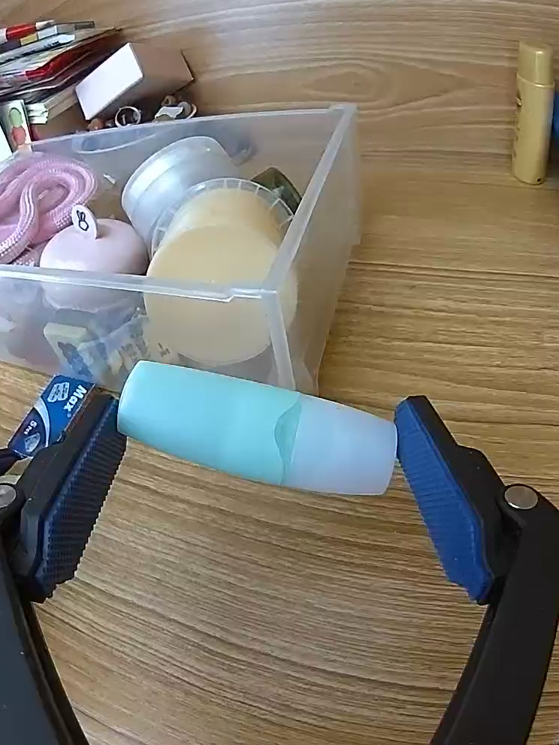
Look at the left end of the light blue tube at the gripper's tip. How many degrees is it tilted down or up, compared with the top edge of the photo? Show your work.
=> Ends: left [120, 394]; right [396, 465]
Result: up by 14 deg
